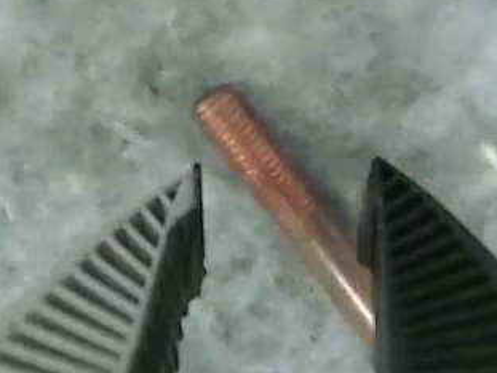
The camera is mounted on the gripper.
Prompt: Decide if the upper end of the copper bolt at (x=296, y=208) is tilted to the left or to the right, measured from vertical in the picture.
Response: left

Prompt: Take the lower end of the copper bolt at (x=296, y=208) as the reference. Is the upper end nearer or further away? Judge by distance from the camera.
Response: nearer

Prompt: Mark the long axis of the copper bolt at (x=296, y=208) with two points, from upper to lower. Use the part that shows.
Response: (x=211, y=91) and (x=384, y=332)

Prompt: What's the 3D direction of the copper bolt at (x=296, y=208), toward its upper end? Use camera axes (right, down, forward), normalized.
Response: (-0.58, -0.79, -0.18)

